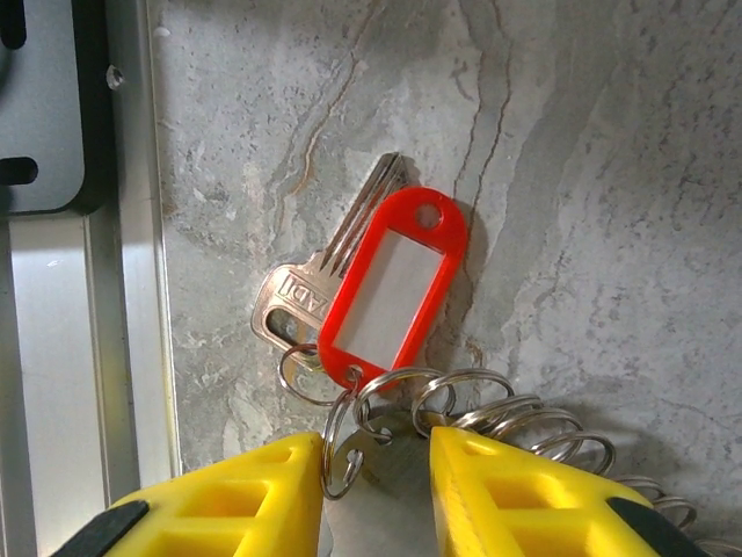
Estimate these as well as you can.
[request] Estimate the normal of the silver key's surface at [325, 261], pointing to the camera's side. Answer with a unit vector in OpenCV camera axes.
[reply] (-0.09, 0.03, -1.00)
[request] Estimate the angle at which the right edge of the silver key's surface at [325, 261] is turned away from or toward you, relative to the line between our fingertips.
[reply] 5° toward
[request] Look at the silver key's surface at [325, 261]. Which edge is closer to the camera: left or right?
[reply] right
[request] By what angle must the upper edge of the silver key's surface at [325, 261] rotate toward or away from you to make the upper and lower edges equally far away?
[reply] 0°
